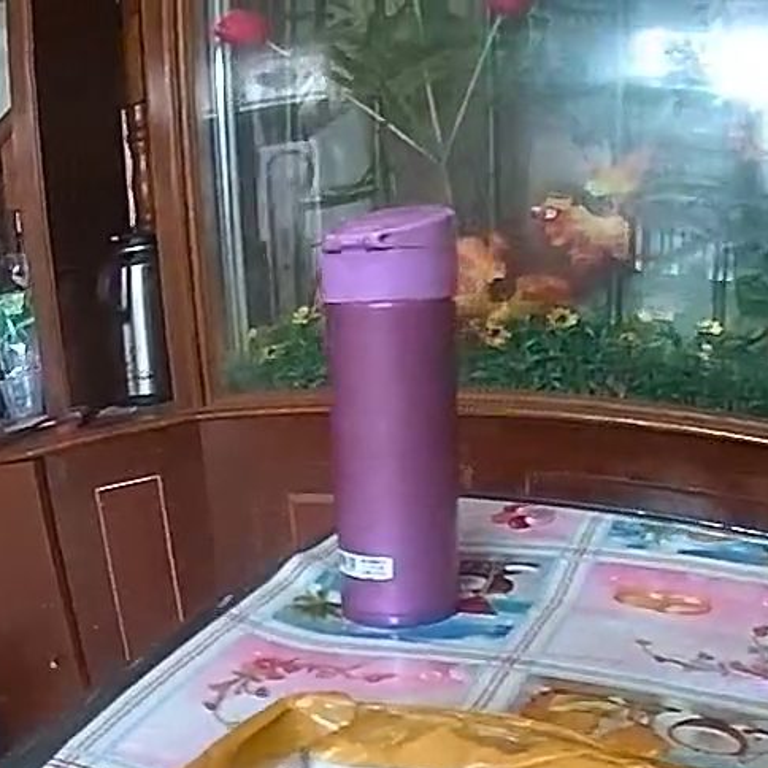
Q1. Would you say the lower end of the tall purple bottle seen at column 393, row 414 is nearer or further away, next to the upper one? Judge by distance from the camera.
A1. further away

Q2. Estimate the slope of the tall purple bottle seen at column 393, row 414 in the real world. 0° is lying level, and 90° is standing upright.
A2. 89 degrees

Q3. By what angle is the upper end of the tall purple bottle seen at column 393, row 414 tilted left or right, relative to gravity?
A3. left by 1 degree

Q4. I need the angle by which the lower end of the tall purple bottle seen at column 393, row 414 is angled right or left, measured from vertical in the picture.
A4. right by 2 degrees

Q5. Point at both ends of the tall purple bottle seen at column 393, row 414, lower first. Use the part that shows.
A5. column 402, row 626 and column 385, row 208

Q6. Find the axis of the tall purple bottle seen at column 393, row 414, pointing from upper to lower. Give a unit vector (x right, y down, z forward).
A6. [0.05, 0.99, 0.13]

